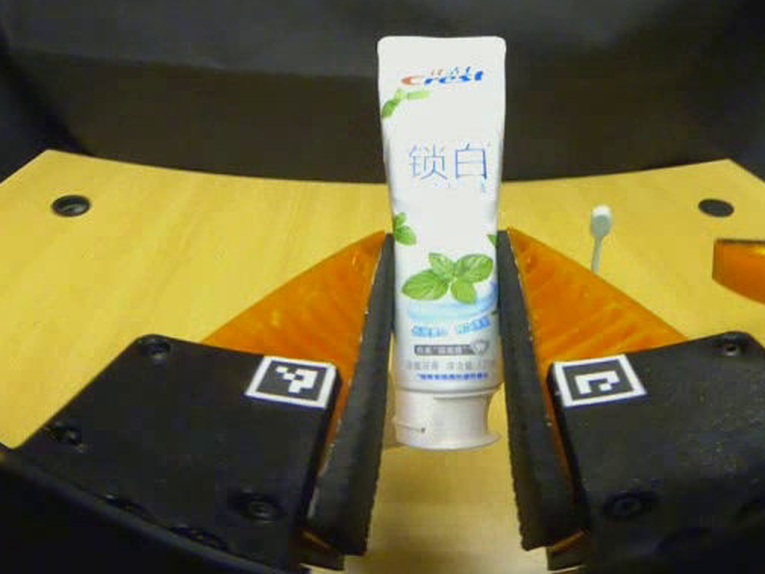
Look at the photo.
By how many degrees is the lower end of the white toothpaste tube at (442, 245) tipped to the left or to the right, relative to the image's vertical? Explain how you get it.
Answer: Ends: lower (448, 449); upper (440, 36)
Result: 1° right
